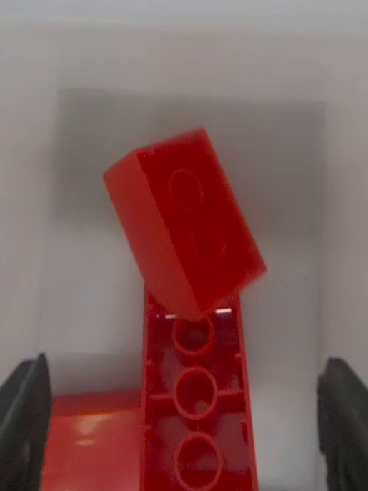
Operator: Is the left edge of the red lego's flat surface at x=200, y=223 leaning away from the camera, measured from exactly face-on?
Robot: No
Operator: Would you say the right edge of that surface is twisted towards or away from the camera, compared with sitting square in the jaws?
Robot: Away from the camera
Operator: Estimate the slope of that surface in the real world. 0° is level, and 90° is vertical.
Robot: 23°
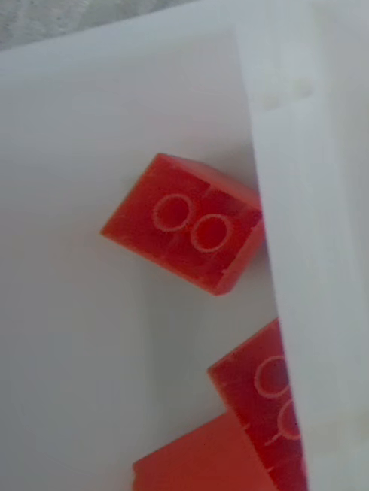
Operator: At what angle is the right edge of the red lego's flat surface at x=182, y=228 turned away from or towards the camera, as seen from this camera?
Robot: Towards the camera by 38°
